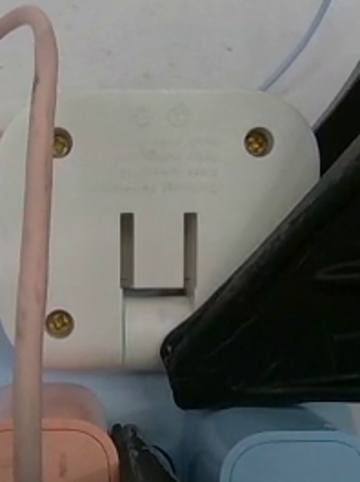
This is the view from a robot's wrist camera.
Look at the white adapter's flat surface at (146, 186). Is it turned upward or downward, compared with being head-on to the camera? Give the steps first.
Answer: Normal (right, down, forward): x=0.19, y=-0.10, z=-0.98
Result: upward
